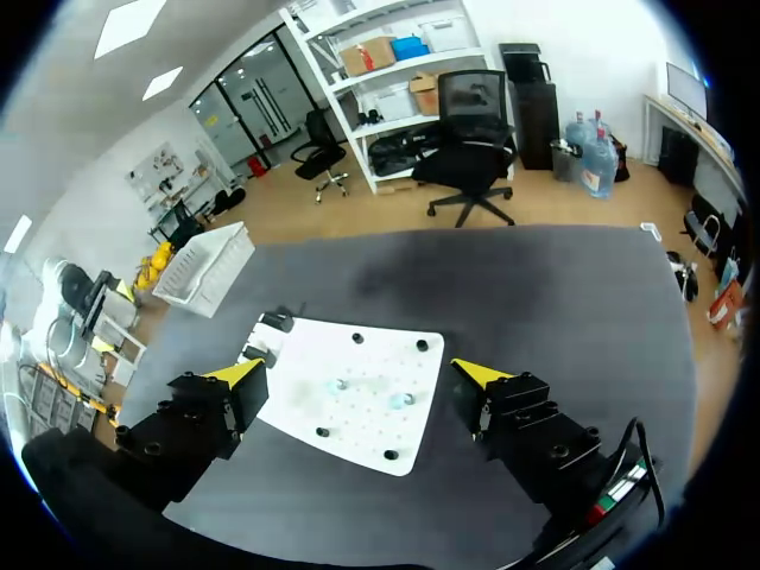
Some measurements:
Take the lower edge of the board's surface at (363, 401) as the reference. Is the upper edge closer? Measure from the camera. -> no
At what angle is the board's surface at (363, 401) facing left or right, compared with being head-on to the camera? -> 23° left
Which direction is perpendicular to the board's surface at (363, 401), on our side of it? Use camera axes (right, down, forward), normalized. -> [-0.33, -0.60, -0.72]
